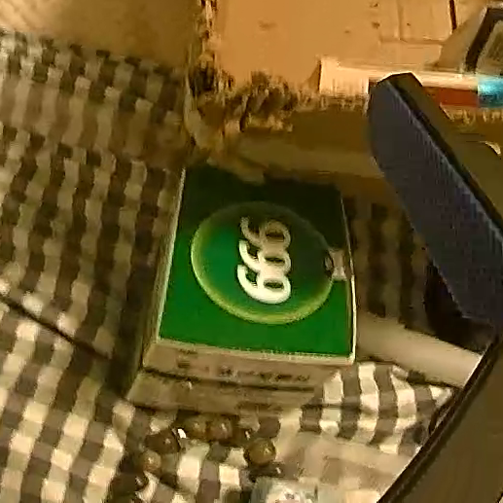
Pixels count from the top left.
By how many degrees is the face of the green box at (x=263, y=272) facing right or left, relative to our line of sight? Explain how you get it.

Normal (right, down, forward): (0.28, -0.51, -0.81)
Result: right by 20°

